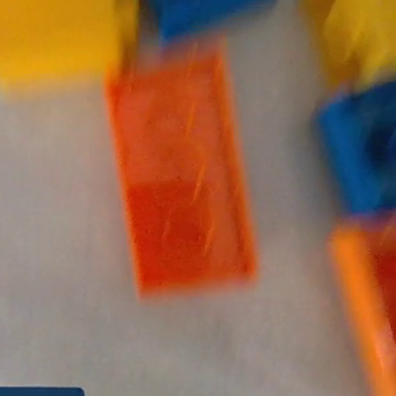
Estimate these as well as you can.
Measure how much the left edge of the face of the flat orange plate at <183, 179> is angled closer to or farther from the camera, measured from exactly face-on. 6 deg closer to the camera.
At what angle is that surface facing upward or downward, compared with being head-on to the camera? 5 deg upward.
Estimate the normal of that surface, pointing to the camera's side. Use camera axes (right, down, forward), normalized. (0.12, -0.06, -0.99)
